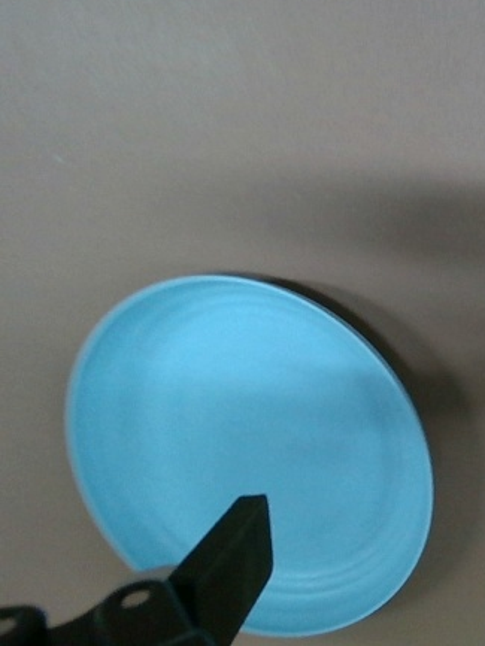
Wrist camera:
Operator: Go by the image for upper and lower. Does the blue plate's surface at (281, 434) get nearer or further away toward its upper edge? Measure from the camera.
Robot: nearer
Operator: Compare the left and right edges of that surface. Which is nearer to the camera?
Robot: the right edge
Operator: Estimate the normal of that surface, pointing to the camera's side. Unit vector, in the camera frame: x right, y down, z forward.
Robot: x=-0.53, y=0.27, z=-0.80
